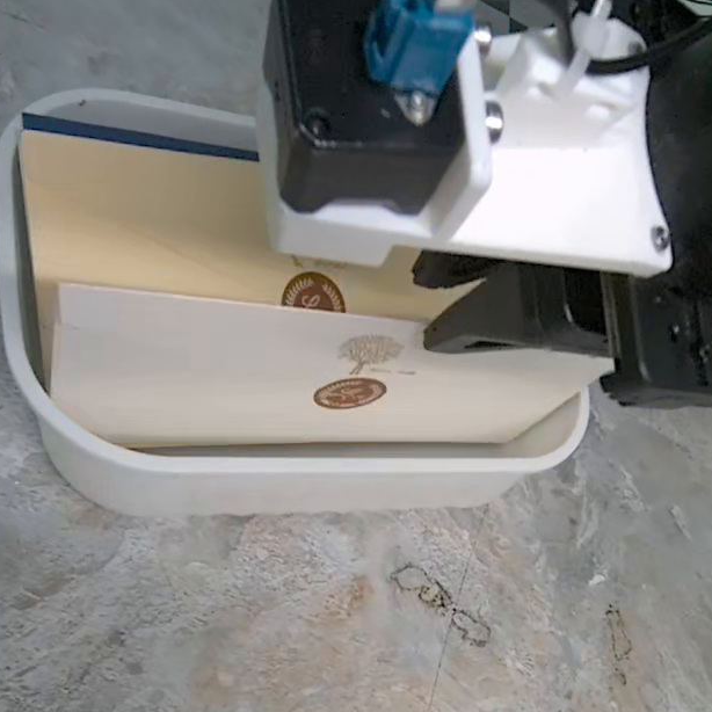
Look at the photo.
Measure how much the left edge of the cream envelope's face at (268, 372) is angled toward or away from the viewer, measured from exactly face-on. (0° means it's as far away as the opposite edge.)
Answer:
toward the viewer by 7 degrees
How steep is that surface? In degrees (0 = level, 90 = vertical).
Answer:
89 degrees
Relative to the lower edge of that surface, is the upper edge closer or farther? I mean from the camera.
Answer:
closer
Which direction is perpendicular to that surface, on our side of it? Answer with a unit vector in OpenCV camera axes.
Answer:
[0.12, 0.82, -0.56]
